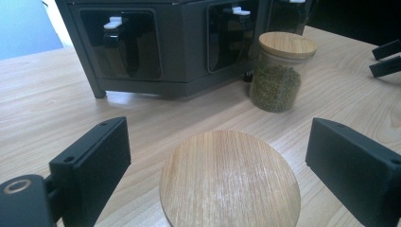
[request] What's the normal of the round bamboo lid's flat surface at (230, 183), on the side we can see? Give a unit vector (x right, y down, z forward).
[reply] (0.00, -0.76, -0.64)
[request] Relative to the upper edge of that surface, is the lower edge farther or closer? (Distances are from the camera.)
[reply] closer
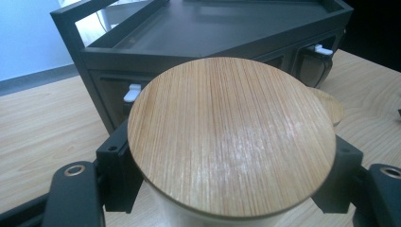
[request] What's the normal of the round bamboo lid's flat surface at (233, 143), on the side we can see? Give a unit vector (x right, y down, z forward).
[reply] (-0.01, -0.68, -0.74)
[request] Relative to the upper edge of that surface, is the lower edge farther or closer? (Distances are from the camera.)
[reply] closer
